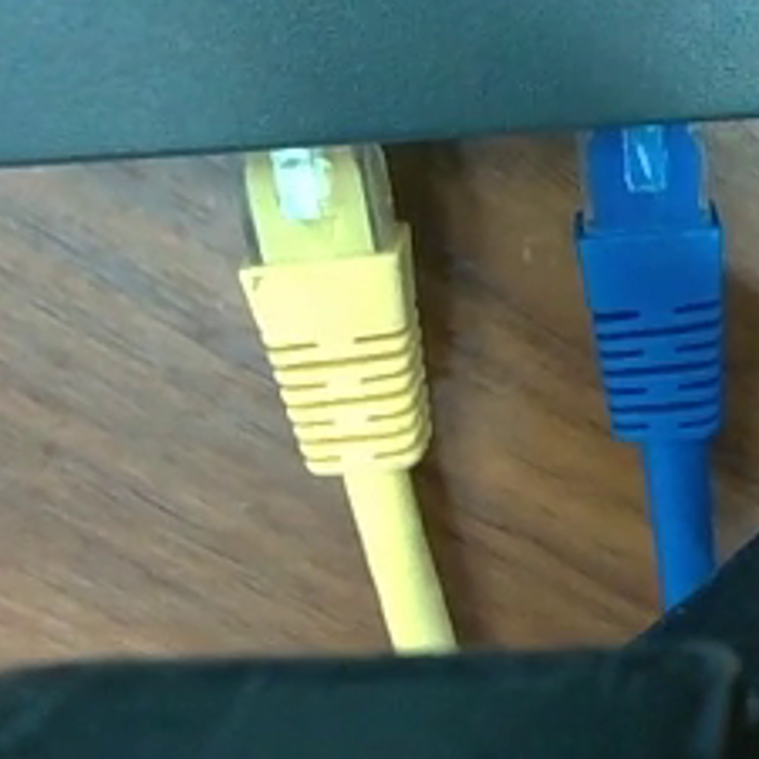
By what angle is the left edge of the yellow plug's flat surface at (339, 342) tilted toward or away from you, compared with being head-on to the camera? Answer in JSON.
{"direction": "away", "degrees": 6}
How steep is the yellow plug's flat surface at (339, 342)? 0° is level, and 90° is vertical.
6°
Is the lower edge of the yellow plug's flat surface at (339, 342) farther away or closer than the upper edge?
farther away
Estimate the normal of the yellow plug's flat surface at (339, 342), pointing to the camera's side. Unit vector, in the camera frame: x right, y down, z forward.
x=-0.07, y=0.48, z=-0.87
